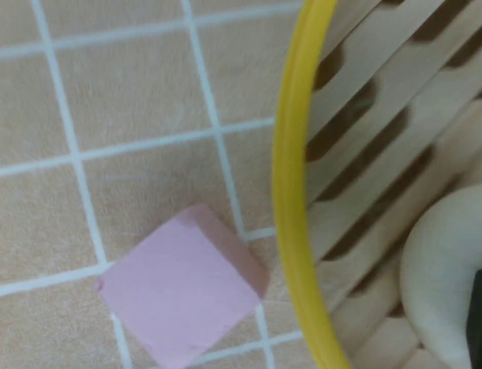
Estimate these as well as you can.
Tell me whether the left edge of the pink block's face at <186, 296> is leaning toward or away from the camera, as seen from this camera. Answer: Away
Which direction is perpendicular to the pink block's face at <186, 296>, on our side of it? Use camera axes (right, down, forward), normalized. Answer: x=-0.20, y=-0.06, z=-0.98
